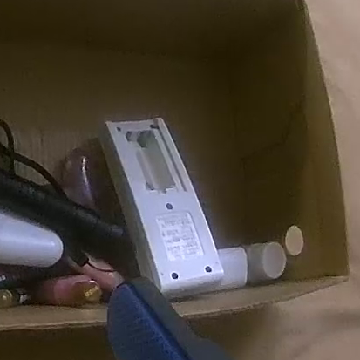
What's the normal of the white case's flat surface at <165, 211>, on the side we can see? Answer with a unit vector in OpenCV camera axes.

[0.37, -0.60, -0.71]

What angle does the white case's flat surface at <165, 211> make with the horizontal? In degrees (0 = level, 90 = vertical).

4°

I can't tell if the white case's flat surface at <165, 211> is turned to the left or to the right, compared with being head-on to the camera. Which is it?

Right

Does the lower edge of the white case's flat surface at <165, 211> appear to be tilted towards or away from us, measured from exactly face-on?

Towards

